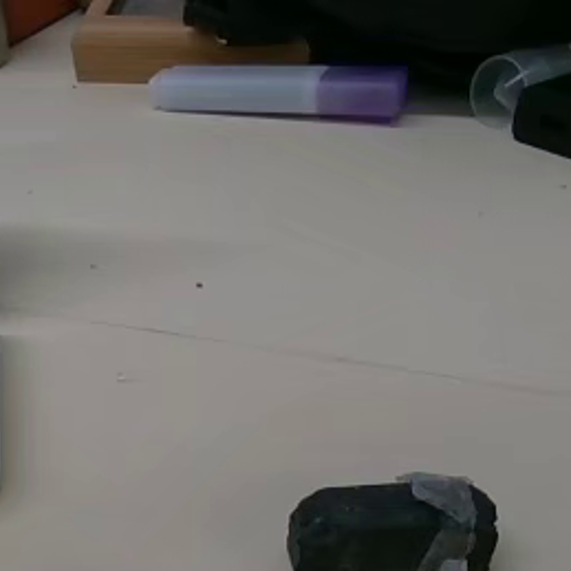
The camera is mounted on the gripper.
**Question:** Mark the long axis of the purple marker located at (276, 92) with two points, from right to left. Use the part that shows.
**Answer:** (408, 93) and (150, 91)

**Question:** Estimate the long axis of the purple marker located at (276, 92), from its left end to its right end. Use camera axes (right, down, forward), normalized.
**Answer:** [0.98, 0.10, -0.18]

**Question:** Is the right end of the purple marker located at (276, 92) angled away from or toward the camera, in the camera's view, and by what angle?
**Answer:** toward by 12°

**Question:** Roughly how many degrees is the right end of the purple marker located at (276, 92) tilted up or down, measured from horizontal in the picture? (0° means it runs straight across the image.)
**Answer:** down by 1°

